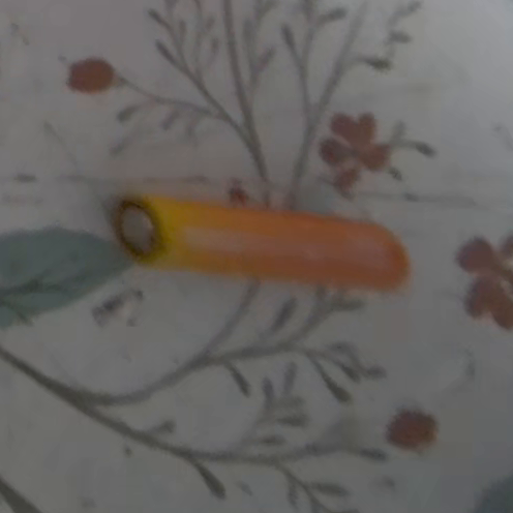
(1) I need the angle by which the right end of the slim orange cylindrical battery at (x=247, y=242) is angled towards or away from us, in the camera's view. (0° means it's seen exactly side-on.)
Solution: 48° away.
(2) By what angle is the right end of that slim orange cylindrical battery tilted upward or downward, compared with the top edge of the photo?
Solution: 7° down.
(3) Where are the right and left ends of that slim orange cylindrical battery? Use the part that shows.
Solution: (x=408, y=264) and (x=114, y=225)
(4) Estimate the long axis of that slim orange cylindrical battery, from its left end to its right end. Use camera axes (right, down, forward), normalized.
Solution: x=0.68, y=0.00, z=0.74
